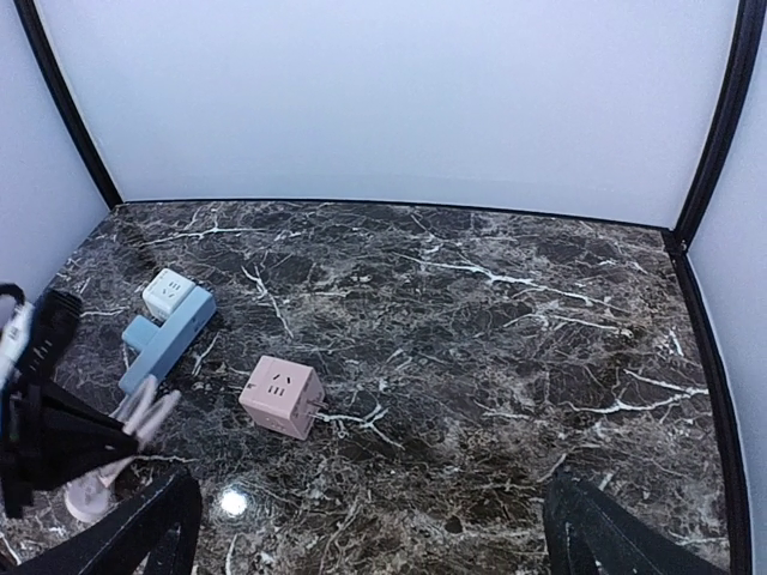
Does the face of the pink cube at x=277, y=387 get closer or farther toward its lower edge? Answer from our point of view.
closer
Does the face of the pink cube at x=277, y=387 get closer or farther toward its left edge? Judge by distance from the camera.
farther
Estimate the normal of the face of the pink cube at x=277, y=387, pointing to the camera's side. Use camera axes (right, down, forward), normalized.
[-0.10, -0.67, -0.73]
